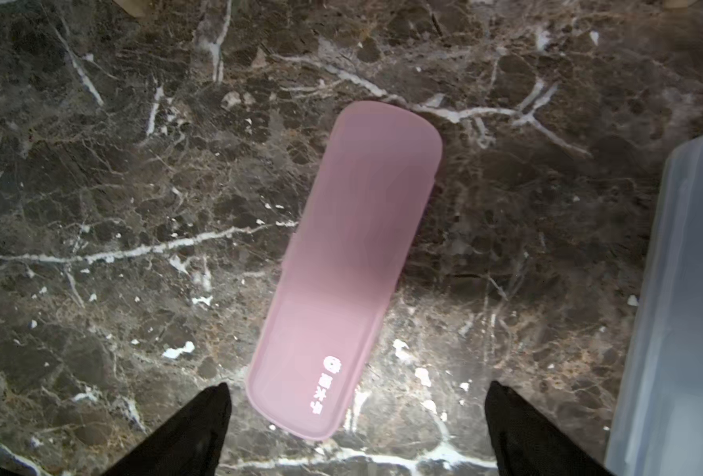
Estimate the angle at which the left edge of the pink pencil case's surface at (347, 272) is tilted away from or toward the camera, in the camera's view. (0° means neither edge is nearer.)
11° away from the camera.
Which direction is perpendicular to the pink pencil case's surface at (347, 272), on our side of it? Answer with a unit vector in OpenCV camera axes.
[-0.18, -0.03, -0.98]
